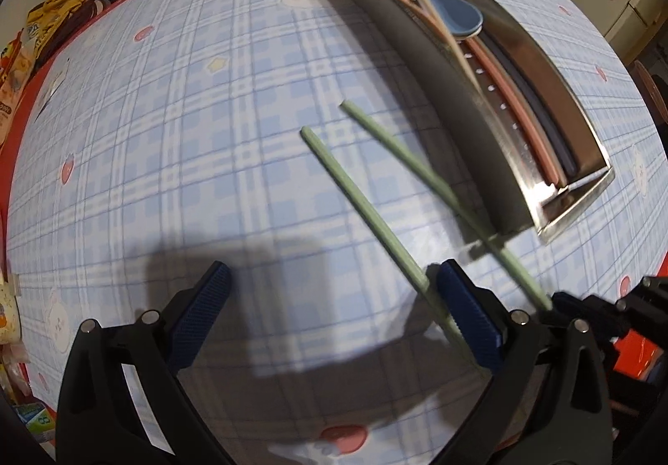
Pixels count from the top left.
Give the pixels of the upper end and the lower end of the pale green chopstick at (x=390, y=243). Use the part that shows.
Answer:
(x=303, y=127) and (x=473, y=358)
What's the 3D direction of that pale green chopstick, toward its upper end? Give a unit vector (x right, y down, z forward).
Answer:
[-0.58, -0.81, 0.11]
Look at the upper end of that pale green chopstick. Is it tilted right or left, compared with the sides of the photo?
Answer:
Left.
